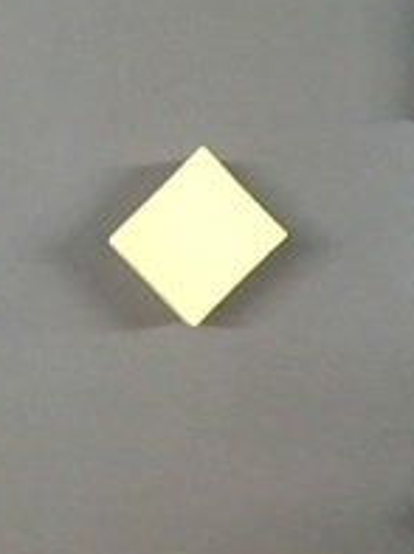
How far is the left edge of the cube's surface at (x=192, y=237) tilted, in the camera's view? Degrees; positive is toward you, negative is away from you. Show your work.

Normal (right, down, forward): (0.08, -0.01, -1.00)
Result: 4

